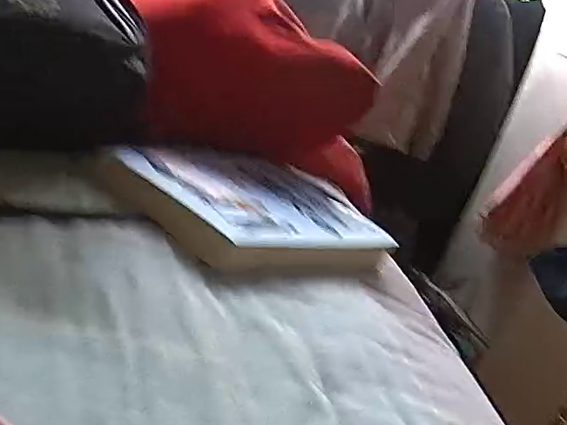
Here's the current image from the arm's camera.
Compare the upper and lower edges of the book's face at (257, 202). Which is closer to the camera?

The lower edge.

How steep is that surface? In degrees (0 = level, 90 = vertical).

2 deg.

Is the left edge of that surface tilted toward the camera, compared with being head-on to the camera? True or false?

True.

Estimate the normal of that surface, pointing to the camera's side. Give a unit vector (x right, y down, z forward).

[0.39, -0.87, -0.29]

